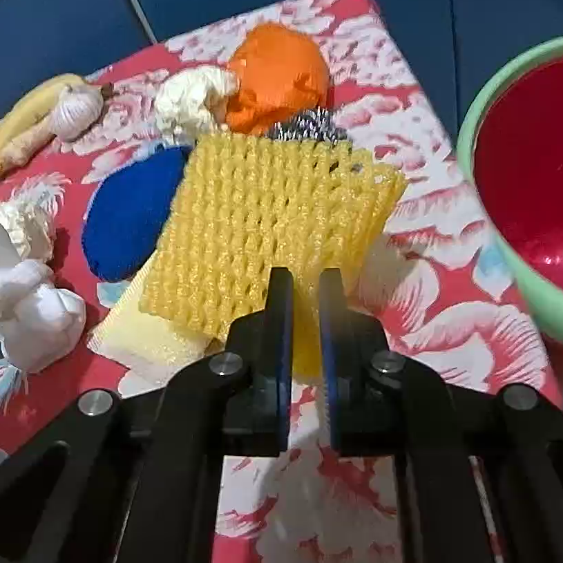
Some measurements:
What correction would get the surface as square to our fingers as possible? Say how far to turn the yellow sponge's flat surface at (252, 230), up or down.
Turn it down by 41 deg.
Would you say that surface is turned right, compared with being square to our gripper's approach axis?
No.
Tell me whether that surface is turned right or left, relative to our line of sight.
Left.
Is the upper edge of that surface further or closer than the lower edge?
Further.
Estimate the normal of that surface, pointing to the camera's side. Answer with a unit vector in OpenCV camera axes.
(-0.34, -0.19, -0.92)
